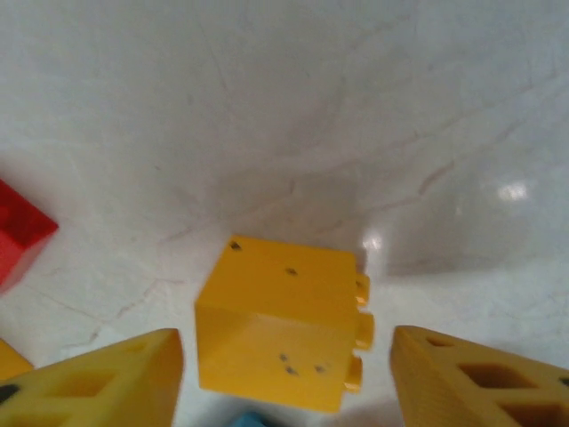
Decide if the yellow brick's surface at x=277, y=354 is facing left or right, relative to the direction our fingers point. Left
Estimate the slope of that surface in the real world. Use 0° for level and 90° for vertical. 2 deg
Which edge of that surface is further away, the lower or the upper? Lower
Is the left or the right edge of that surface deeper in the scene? Left
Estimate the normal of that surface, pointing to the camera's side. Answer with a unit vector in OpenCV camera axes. x=-0.17, y=0.41, z=-0.89
